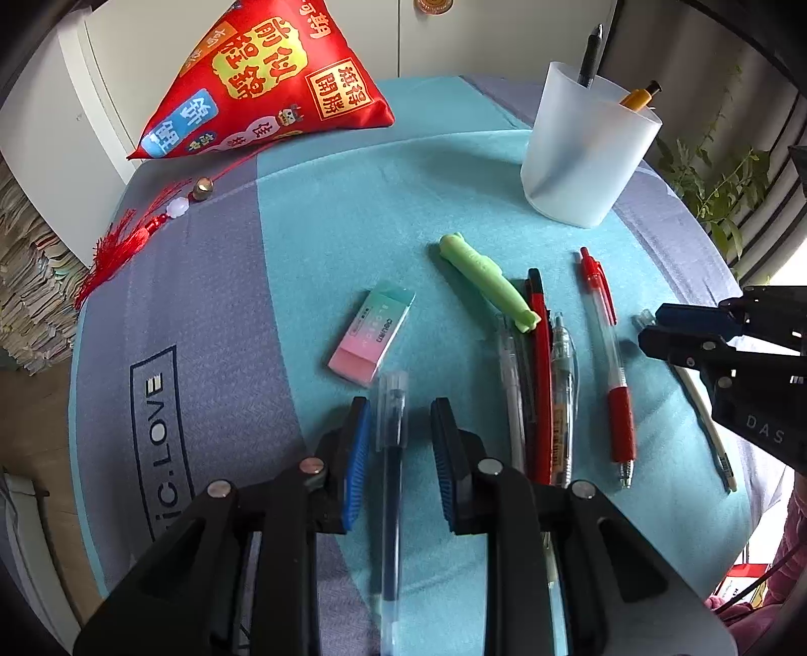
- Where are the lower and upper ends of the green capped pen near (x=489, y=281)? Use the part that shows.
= (x=534, y=329) and (x=442, y=236)
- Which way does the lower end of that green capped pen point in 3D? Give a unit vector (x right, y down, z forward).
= (0.54, 0.72, -0.44)
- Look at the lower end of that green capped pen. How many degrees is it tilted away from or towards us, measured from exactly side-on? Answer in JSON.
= {"direction": "towards", "degrees": 23}
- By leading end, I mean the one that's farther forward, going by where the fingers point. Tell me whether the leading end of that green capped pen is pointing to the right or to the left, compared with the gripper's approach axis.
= Left.
